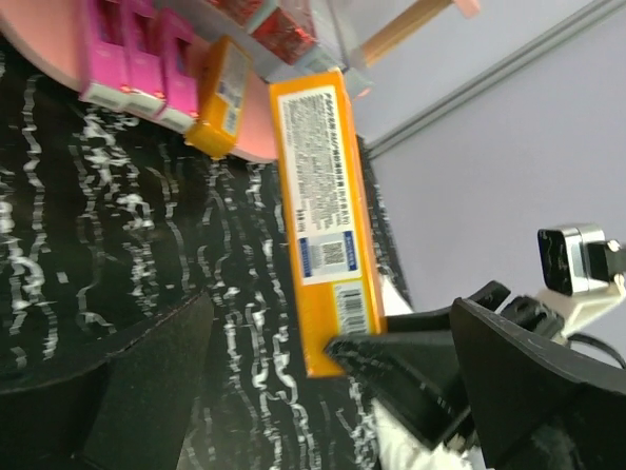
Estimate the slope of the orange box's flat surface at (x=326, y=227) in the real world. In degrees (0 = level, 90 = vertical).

62 degrees

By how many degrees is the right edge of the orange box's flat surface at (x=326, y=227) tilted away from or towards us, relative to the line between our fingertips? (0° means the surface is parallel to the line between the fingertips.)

7 degrees towards us

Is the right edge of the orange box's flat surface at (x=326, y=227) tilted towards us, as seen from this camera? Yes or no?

yes

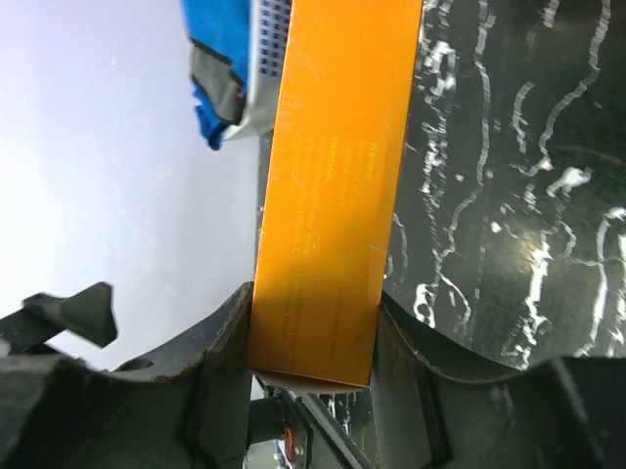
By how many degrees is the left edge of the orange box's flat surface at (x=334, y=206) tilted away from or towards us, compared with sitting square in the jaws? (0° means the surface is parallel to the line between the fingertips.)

3 degrees away from us

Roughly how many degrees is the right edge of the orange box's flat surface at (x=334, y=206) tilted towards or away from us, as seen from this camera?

0 degrees

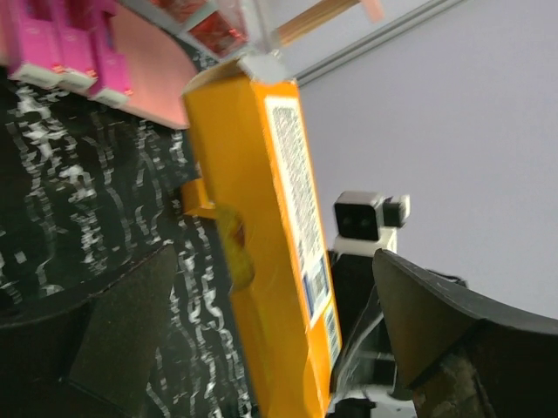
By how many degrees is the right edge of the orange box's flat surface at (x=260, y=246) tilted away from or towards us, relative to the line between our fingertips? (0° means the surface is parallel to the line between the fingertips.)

12 degrees towards us

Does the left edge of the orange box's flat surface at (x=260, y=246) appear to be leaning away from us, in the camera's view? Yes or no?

yes

